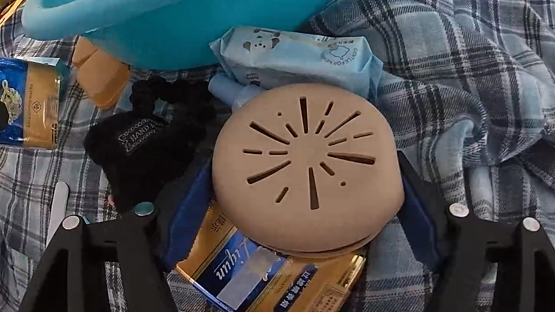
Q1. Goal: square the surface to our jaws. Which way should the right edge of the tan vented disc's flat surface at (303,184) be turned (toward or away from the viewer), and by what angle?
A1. turn it away from the viewer by 5 deg

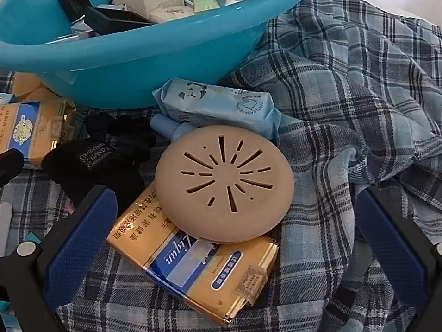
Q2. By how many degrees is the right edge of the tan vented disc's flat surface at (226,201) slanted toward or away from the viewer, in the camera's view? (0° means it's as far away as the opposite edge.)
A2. away by 7 deg

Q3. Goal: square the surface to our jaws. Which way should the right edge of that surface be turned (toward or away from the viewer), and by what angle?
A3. turn it toward the viewer by 7 deg

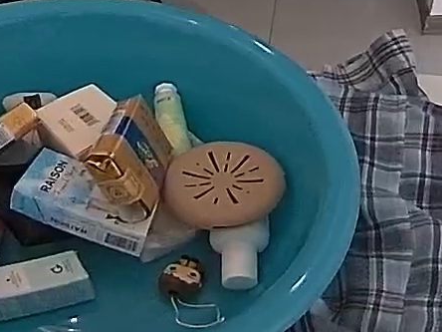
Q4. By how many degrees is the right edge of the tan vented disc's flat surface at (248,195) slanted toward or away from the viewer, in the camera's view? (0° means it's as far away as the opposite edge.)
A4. toward by 3 deg

